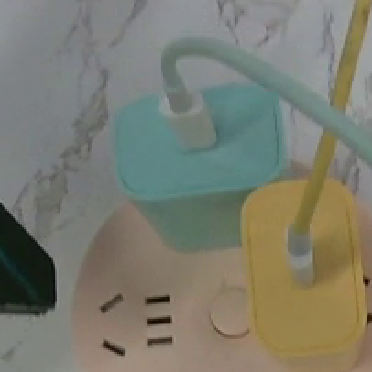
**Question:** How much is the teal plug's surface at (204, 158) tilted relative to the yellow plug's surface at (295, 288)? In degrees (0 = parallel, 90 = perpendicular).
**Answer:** 4°

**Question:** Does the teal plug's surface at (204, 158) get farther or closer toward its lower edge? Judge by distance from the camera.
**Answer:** Closer

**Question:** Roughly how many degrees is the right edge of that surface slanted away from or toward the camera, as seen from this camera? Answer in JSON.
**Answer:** {"direction": "toward", "degrees": 12}

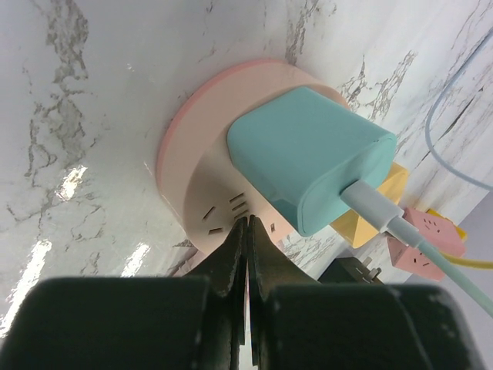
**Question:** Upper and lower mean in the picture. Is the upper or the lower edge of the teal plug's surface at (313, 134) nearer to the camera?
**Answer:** The lower edge

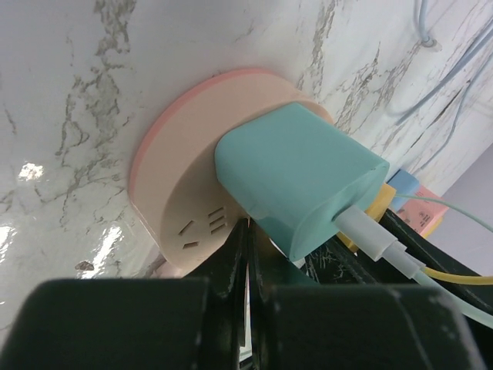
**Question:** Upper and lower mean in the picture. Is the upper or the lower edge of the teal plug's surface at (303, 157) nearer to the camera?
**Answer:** The lower edge

